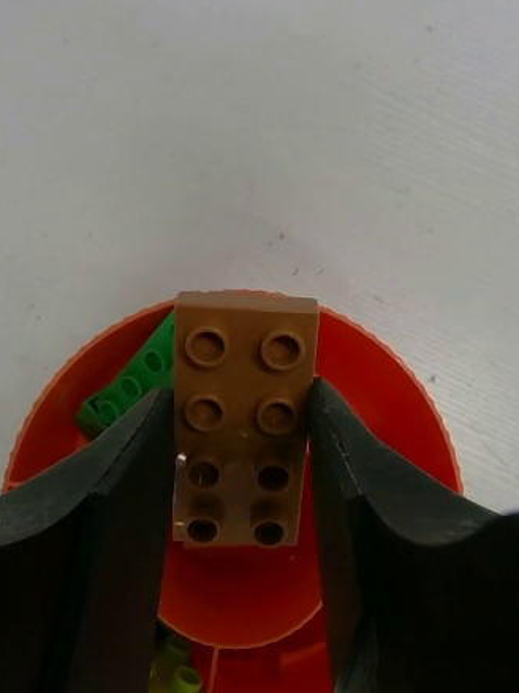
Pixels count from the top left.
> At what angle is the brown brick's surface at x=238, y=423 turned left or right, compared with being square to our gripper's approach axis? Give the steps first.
Normal (right, down, forward): [0.01, 0.34, -0.94]
Fingers: [0.00, -0.79, 0.61]
Result: Right by 2 degrees
